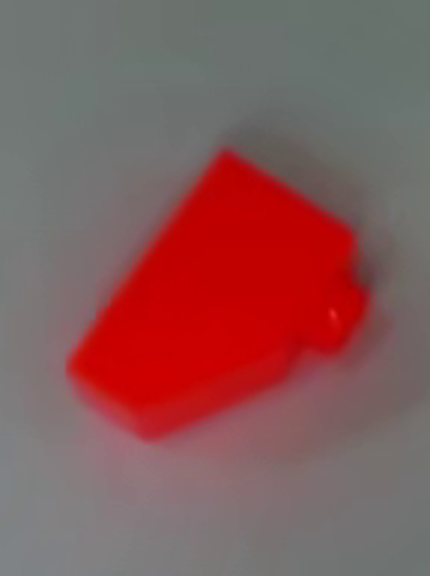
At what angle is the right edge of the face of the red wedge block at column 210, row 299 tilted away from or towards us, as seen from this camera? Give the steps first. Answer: Normal (right, down, forward): [-0.04, -0.26, -0.96]
Result: 2° towards us
